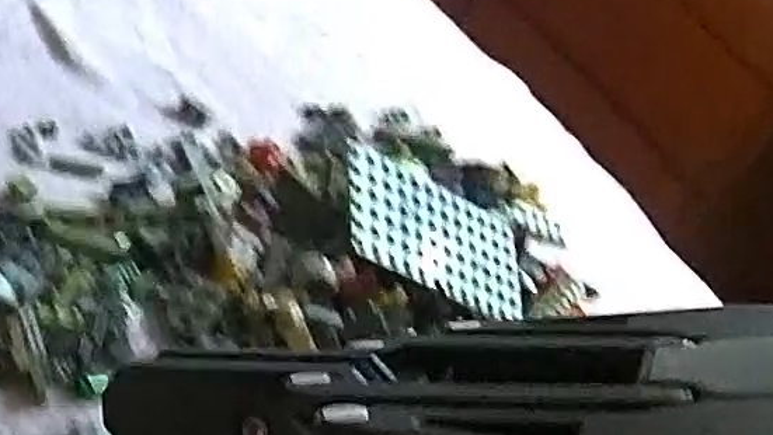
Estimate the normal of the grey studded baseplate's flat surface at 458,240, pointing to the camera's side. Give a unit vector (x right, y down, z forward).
(0.67, -0.44, -0.59)
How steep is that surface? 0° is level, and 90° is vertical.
23 degrees
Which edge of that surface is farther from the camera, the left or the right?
Right
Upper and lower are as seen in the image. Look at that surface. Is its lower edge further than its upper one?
No
